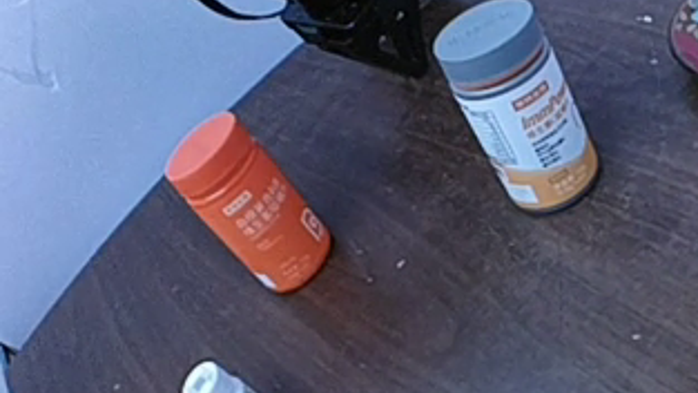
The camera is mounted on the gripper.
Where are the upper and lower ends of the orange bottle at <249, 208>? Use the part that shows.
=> <189, 135> and <310, 279>
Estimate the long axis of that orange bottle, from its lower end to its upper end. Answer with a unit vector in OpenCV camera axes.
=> [-0.53, -0.69, -0.50]
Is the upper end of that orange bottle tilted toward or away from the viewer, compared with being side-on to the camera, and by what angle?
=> 26 degrees toward
